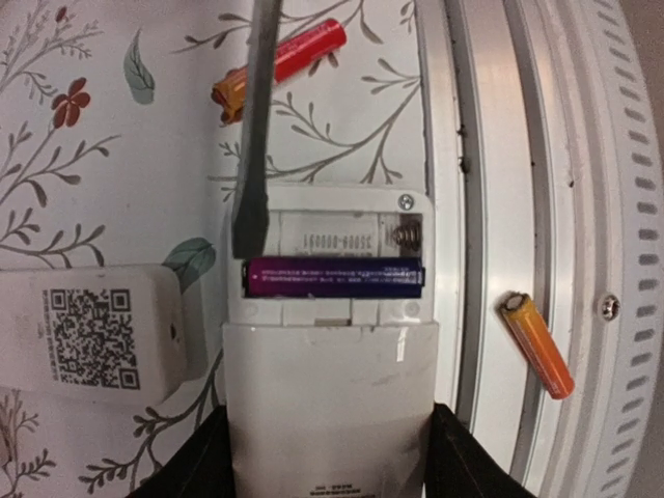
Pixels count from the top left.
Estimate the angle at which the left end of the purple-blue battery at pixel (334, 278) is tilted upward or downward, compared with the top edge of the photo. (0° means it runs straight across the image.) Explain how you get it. Ends: left (244, 276); right (424, 279)
Result: Upward by 1 deg
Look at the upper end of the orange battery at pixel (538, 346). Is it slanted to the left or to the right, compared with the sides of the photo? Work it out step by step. Ends: upper (509, 296); lower (566, 397)
Result: To the left
